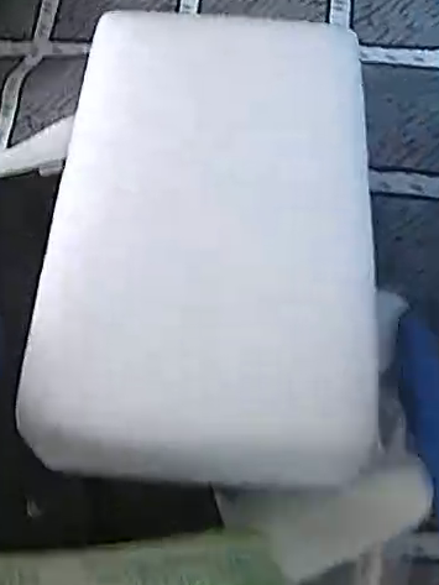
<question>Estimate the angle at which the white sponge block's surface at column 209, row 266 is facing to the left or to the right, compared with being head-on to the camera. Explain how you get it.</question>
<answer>Normal (right, down, forward): (0.01, -0.42, -0.91)
Result: 0°</answer>
